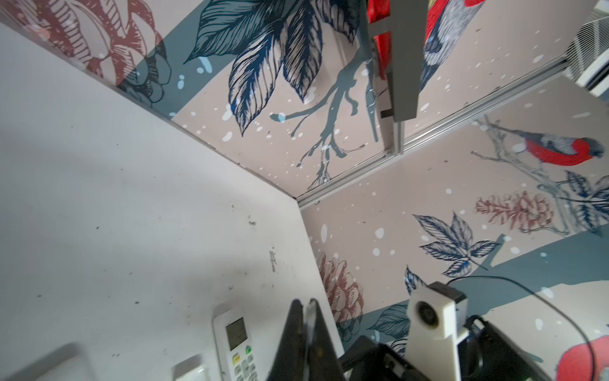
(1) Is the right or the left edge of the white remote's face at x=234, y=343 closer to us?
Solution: Left
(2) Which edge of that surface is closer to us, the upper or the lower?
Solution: Lower
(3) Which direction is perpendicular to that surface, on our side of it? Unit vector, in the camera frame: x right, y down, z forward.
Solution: x=0.86, y=-0.44, z=-0.25
